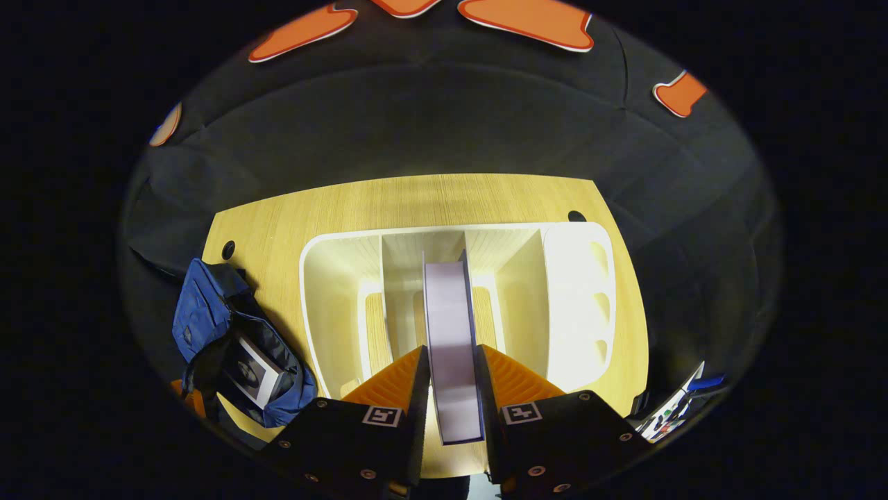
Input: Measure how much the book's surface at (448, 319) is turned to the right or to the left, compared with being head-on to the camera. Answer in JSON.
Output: {"direction": "right", "degrees": 7}
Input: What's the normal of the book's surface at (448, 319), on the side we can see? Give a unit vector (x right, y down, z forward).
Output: x=0.10, y=-0.36, z=-0.93
